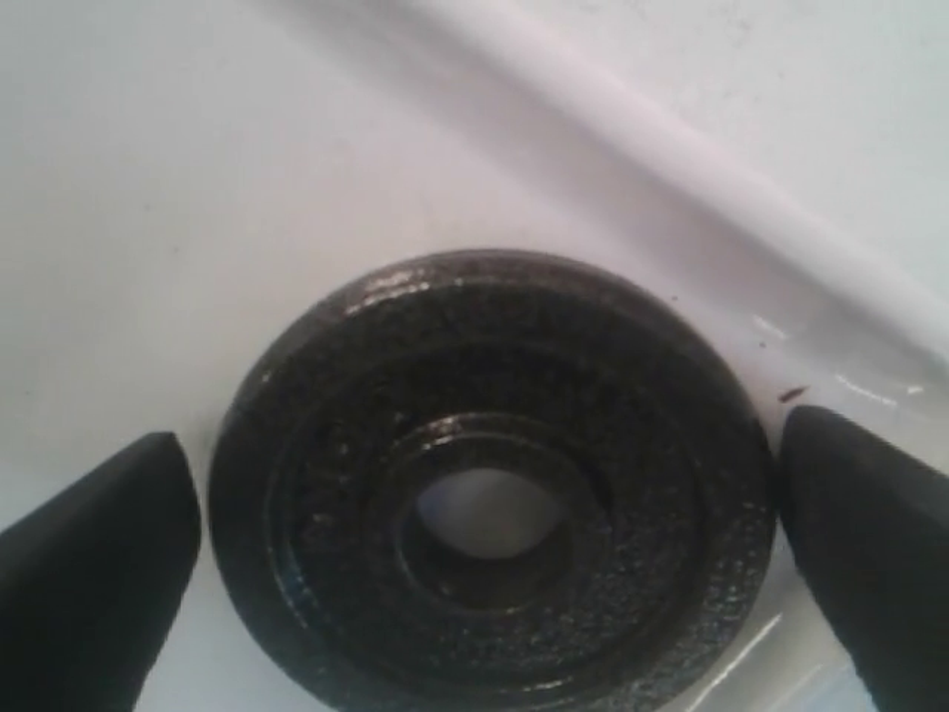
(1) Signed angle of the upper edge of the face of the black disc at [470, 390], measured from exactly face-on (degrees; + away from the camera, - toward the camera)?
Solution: -22
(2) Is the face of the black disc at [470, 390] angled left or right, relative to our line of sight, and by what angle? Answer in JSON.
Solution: {"direction": "right", "degrees": 1}
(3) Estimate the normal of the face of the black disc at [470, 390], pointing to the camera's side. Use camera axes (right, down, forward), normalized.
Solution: x=0.02, y=0.33, z=-0.94
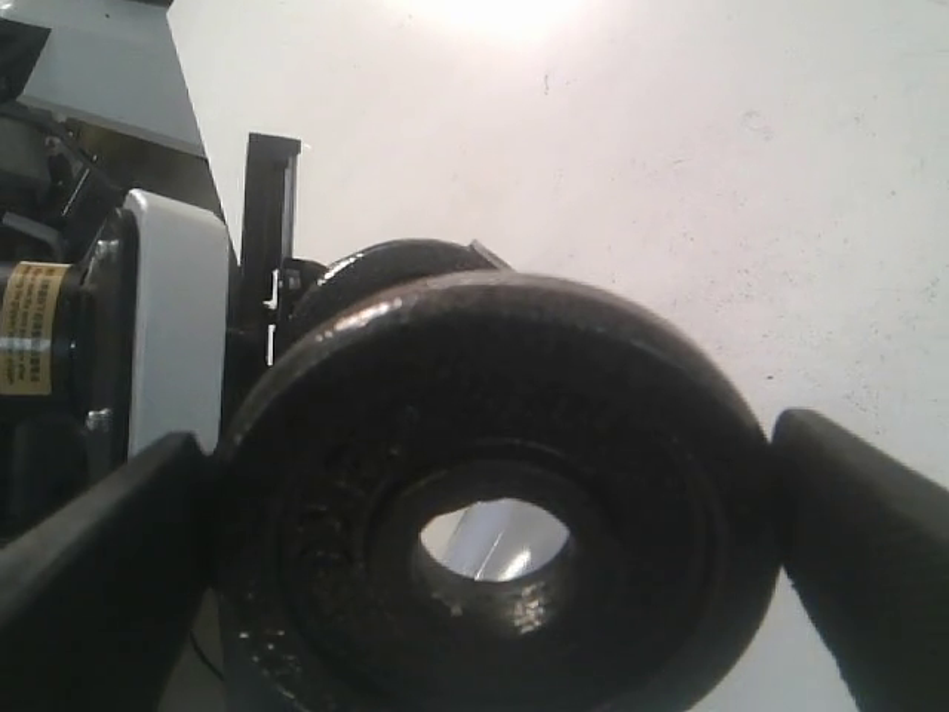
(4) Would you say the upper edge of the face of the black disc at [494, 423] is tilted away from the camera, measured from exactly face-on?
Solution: No
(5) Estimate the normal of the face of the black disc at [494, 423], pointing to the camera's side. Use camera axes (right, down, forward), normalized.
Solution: x=0.02, y=0.22, z=-0.98
